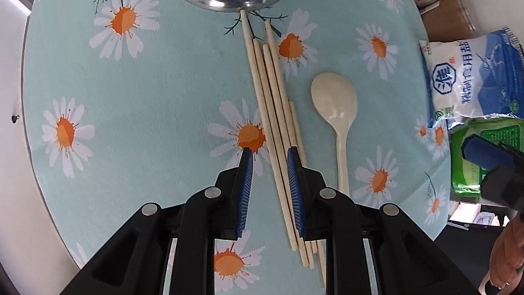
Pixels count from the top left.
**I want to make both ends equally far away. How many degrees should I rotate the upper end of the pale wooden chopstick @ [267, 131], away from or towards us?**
Turn it away from us by 7 degrees

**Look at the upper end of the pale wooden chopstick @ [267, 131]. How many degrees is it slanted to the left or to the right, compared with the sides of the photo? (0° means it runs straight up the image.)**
To the left by 12 degrees

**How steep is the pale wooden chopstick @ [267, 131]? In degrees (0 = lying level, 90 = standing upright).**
0 degrees

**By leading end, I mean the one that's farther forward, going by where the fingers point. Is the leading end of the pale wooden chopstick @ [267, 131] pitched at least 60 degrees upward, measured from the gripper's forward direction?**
Yep

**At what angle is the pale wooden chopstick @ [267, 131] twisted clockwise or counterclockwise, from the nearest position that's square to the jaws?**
Counterclockwise by 13 degrees

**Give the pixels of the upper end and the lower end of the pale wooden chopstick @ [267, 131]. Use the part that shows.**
[242, 10] and [295, 250]

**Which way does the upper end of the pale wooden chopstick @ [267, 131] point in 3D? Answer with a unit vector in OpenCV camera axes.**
(-0.21, -0.96, -0.15)

